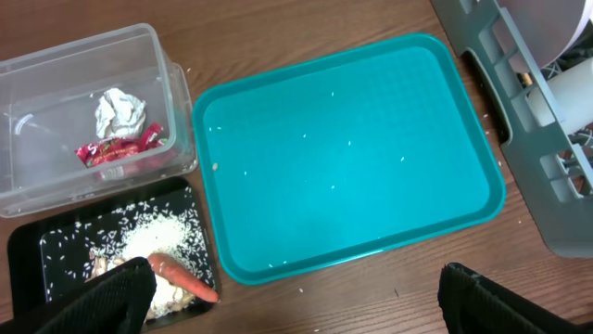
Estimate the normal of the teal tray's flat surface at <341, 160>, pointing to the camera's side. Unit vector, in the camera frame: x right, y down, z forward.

(-0.06, -0.21, -0.98)

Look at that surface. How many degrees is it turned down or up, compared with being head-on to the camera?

up by 13 degrees

